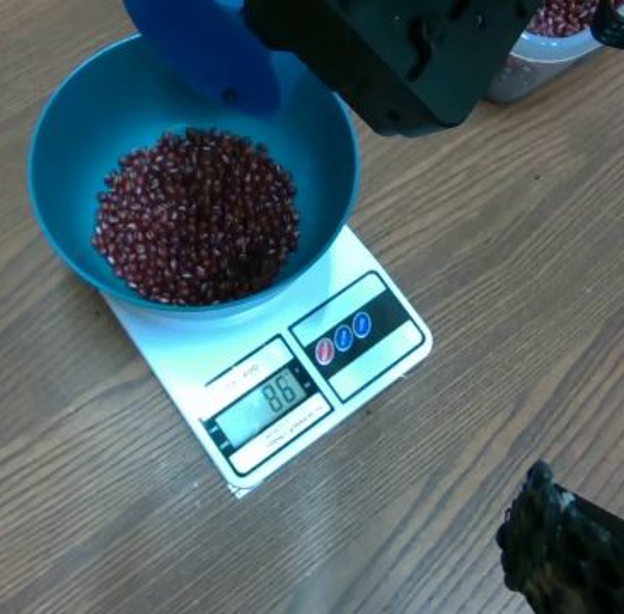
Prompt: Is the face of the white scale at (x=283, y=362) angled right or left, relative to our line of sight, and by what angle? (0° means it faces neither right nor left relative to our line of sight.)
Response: right by 7 degrees

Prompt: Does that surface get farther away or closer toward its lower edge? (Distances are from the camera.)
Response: closer

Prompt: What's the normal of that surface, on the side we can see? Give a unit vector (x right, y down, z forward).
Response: [0.17, -0.26, -0.95]

